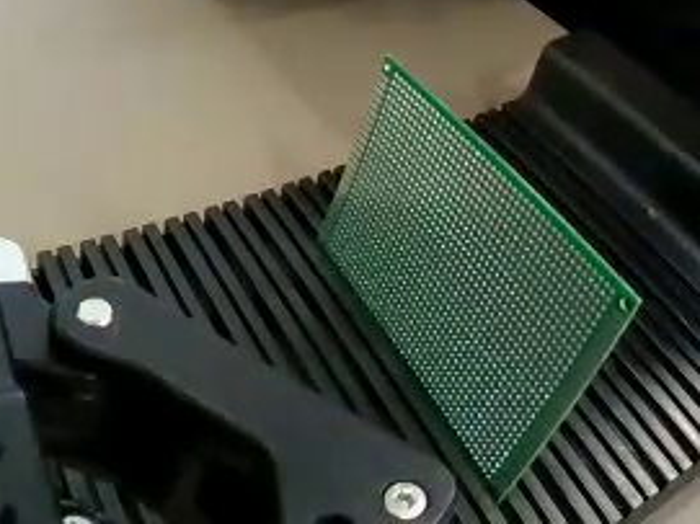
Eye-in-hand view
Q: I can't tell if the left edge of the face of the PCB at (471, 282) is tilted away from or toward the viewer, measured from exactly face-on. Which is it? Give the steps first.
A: Normal (right, down, forward): x=-0.79, y=0.12, z=-0.60
Result: Away
